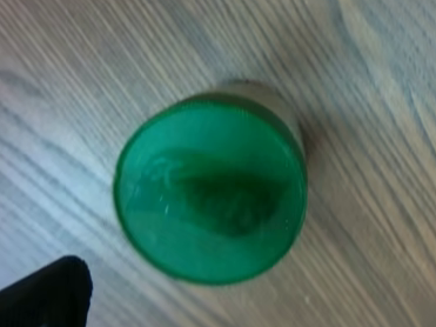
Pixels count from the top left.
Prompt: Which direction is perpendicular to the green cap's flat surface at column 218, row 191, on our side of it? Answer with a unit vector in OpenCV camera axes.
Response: (-0.17, 0.27, -0.95)

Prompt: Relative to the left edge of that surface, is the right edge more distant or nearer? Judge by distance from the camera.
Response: nearer

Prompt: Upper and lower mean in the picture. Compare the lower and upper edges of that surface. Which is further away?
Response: the lower edge

